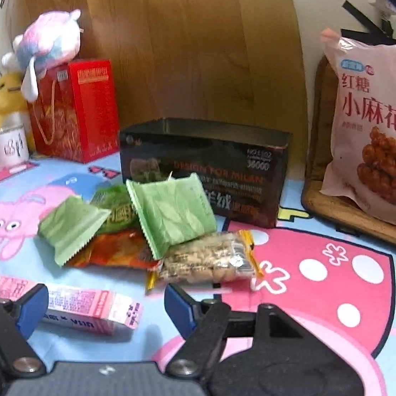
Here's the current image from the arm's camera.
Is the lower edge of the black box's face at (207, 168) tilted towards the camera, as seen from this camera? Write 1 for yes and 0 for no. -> 0
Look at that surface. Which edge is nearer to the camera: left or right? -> Right
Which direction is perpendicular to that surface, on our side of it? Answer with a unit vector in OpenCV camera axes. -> x=-0.41, y=0.36, z=-0.84
